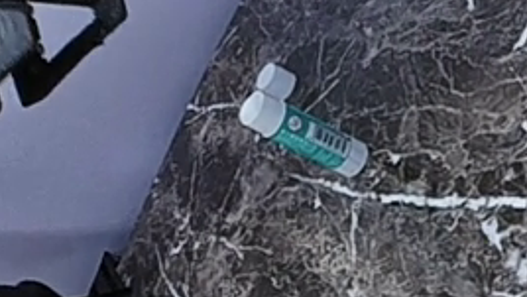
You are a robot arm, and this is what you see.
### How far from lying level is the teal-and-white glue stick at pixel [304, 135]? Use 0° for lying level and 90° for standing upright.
90°.

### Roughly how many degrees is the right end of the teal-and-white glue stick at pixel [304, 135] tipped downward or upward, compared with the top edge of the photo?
27° down.

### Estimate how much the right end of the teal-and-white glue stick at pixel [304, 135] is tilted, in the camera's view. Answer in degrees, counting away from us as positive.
30

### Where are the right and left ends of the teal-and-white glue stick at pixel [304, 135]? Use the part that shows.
[364, 166] and [243, 104]

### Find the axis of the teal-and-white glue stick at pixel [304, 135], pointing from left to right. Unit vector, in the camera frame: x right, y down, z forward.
(0.81, 0.38, 0.45)

